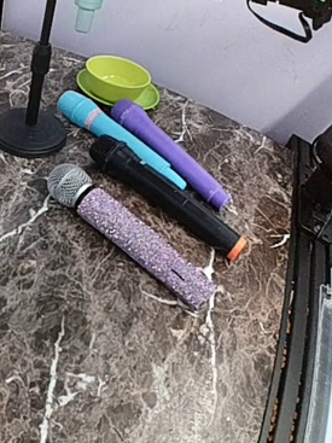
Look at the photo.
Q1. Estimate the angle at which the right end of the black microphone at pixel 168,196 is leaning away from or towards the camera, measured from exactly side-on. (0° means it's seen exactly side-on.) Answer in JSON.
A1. {"direction": "towards", "degrees": 8}

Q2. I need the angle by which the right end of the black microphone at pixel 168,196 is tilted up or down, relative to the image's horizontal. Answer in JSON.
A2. {"direction": "down", "degrees": 37}

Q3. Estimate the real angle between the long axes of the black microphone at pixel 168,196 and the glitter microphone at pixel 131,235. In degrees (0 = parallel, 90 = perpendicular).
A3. 3°

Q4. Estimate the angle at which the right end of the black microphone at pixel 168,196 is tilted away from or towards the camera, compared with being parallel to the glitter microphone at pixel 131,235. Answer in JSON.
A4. {"direction": "away", "degrees": 3}

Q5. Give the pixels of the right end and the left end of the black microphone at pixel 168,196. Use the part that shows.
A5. 240,253 and 94,143

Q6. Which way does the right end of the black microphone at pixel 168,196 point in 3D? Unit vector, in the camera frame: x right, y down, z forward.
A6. x=0.79, y=0.61, z=-0.10

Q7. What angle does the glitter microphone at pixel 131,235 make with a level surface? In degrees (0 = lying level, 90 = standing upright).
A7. 2°

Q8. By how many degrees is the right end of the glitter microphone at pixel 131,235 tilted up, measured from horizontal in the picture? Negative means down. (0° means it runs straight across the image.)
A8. -39

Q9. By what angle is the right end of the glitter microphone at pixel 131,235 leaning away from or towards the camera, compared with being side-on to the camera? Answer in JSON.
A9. {"direction": "towards", "degrees": 12}

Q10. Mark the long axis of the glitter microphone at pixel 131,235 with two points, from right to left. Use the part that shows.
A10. 208,299 and 51,173

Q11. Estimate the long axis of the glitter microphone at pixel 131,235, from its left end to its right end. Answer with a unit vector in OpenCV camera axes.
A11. x=0.78, y=0.61, z=-0.15

